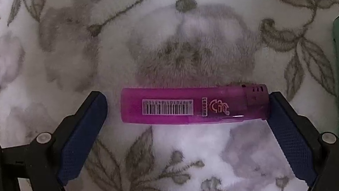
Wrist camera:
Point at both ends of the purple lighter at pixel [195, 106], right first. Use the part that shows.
[269, 100] and [120, 105]

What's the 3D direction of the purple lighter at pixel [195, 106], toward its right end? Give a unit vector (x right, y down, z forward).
(1.00, -0.01, -0.07)

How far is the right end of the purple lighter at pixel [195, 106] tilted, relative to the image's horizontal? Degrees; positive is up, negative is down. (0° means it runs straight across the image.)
2

